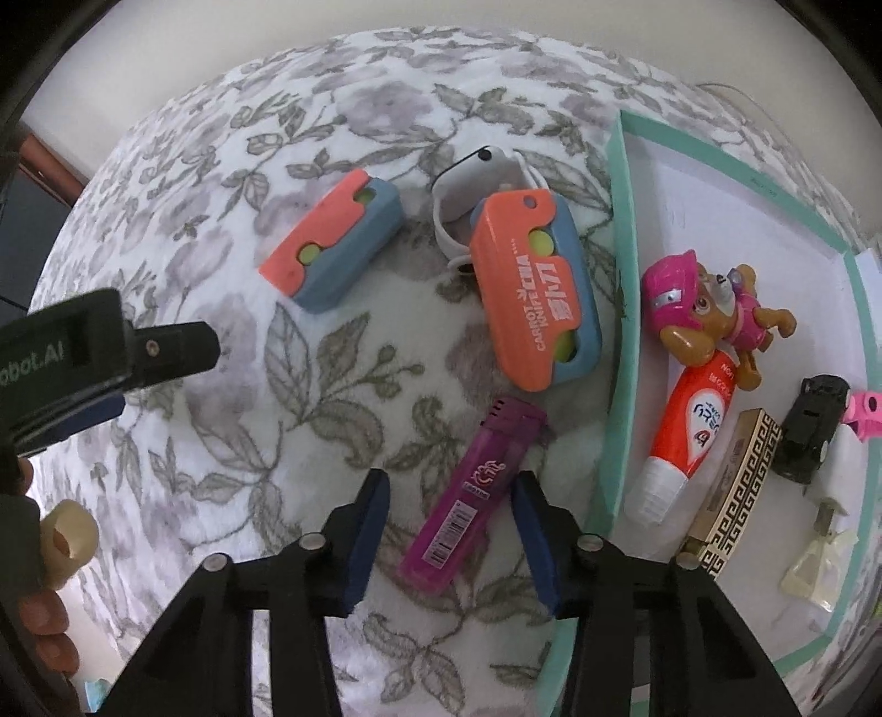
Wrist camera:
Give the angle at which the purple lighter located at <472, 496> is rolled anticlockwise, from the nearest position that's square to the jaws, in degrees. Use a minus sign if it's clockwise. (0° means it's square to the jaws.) -33
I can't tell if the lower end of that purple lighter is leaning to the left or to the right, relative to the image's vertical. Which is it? to the left
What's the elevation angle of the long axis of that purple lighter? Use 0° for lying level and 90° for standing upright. 1°
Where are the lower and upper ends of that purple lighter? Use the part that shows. <413, 588> and <527, 401>
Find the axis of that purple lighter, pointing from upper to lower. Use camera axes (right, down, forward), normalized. x=-0.51, y=0.84, z=-0.19
